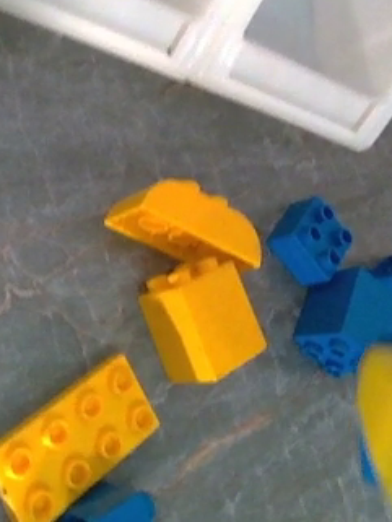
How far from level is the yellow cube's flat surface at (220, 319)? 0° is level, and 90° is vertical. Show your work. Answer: Normal (right, down, forward): [0.58, -0.17, -0.79]
Up: [0.60, -0.16, -0.78]
Result: 1 deg.
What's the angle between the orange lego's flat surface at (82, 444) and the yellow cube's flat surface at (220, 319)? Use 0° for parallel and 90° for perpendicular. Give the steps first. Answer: Normal (right, down, forward): [0.61, -0.17, -0.77]
Other normal: [0.58, -0.17, -0.79]
Result: 2 deg.
